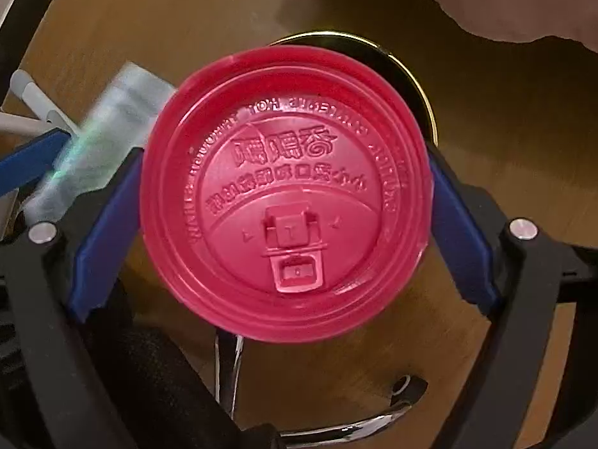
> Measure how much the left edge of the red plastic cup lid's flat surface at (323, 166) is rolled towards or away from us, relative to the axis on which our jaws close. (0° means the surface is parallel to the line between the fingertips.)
away by 6°
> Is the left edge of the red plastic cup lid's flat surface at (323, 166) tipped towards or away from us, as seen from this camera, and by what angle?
away by 1°
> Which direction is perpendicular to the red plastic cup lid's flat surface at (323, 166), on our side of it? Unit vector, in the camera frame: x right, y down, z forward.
[-0.07, -0.01, -1.00]
